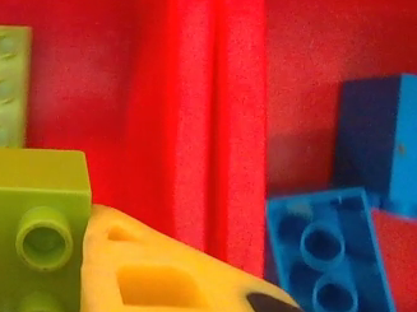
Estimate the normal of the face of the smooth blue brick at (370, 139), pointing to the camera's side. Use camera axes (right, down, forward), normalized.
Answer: (-0.94, -0.14, -0.31)
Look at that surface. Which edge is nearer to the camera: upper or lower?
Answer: Lower
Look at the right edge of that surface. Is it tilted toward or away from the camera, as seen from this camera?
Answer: Toward
